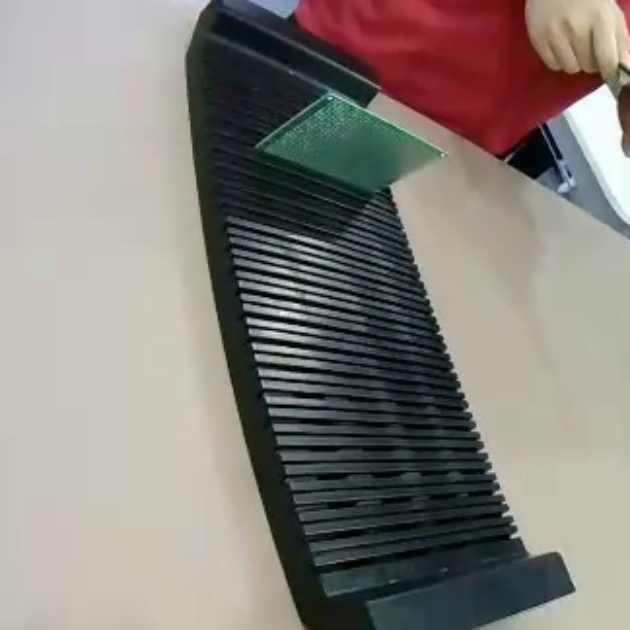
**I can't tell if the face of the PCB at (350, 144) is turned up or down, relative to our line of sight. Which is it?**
Down

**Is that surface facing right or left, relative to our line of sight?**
Right

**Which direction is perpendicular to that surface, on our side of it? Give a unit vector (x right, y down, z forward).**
(0.14, 0.91, -0.38)

